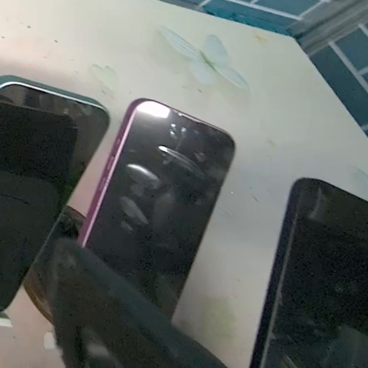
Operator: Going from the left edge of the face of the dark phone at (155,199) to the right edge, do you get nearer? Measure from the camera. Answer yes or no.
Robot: No
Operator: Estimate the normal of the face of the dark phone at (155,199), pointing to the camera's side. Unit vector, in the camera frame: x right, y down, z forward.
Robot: (0.58, 0.26, -0.77)
